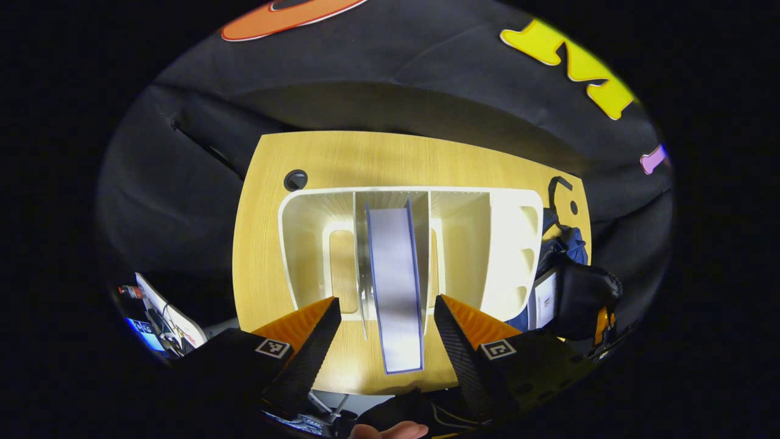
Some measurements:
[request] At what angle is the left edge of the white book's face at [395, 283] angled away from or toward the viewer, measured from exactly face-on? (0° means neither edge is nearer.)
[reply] Toward the viewer by 6°.
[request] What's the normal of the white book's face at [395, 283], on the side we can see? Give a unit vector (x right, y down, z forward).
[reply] (0.08, -0.16, -0.98)
